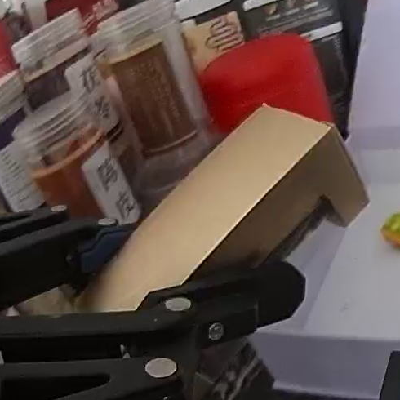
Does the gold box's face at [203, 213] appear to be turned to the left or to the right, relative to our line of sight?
to the left
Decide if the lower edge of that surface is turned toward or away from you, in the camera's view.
toward me
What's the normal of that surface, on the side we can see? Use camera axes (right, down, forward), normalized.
x=-0.59, y=-0.62, z=-0.52
